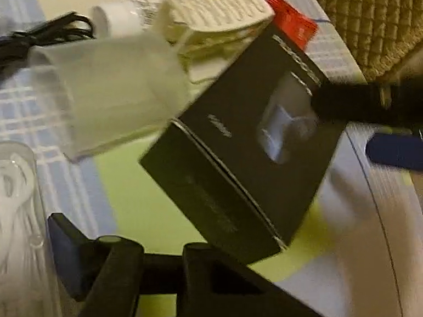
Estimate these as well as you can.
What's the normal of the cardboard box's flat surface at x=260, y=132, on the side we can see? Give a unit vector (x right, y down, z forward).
x=0.53, y=-0.42, z=-0.74
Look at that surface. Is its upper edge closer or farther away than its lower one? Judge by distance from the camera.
Farther away
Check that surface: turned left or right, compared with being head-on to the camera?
Right
